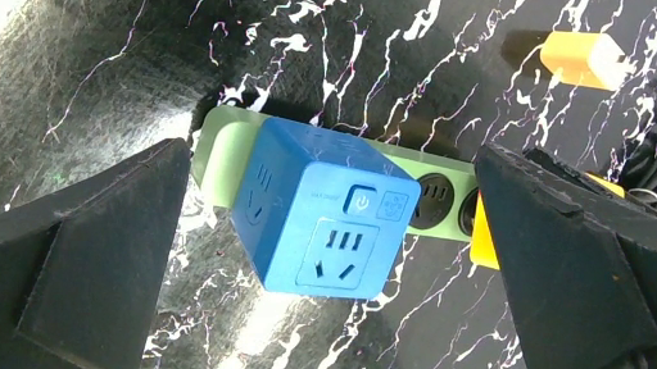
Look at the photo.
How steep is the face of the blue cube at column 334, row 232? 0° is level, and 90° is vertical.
1 deg.
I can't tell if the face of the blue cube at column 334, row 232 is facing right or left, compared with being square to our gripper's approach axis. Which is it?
Right.
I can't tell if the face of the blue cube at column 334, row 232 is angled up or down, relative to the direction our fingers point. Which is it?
Up.
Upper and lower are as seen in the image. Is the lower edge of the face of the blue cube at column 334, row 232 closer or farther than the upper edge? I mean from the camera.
Farther.
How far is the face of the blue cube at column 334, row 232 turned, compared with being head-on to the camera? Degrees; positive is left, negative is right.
-27
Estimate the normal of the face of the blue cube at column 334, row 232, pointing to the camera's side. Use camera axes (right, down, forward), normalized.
[0.41, 0.33, -0.85]
